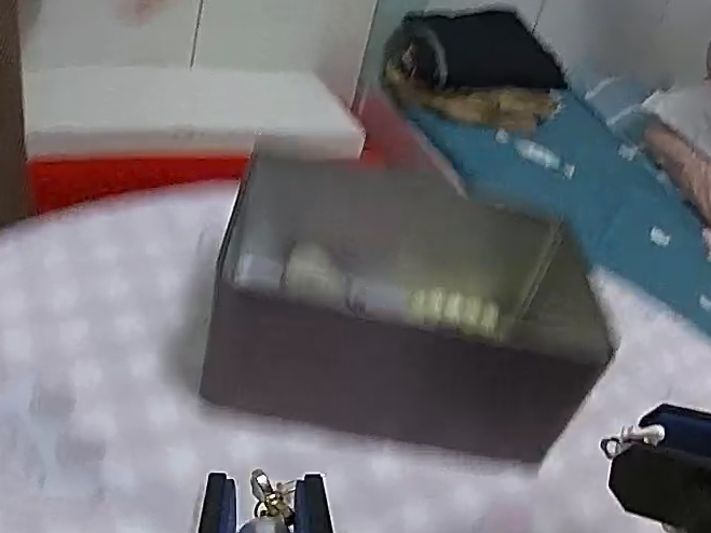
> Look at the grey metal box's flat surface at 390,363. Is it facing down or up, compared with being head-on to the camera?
down
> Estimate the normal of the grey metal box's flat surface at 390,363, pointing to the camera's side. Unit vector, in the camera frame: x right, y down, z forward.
(-0.02, 0.58, -0.81)
